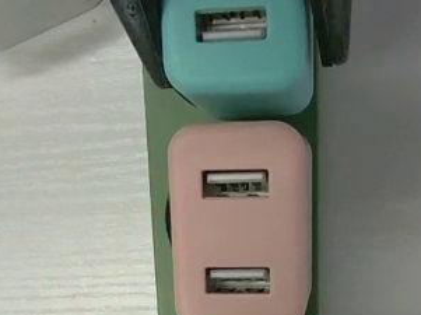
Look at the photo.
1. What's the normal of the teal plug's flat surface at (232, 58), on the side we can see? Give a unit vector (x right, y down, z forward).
(-0.15, -0.16, -0.98)
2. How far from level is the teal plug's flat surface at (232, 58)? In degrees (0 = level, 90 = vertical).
8°
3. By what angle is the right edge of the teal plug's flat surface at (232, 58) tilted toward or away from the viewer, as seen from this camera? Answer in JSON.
{"direction": "toward", "degrees": 7}
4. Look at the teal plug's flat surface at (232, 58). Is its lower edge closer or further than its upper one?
closer
